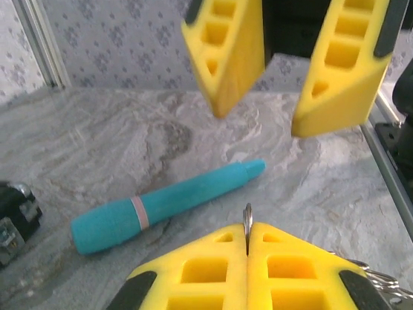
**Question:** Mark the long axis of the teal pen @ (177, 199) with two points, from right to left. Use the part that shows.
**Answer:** (265, 164) and (73, 240)

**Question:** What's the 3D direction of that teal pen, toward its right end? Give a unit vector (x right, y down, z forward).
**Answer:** (0.88, -0.29, 0.38)

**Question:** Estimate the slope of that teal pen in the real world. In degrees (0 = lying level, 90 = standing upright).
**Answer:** 4°

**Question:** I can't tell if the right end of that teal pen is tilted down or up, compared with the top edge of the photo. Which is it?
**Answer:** Up

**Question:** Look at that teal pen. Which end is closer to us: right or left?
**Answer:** Left

